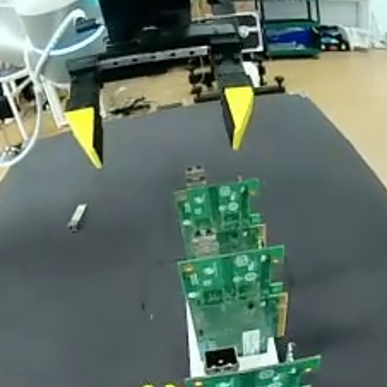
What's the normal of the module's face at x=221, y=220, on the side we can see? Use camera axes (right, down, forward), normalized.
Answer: (0.08, 0.53, -0.85)
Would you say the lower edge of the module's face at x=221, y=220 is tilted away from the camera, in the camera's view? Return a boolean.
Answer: True
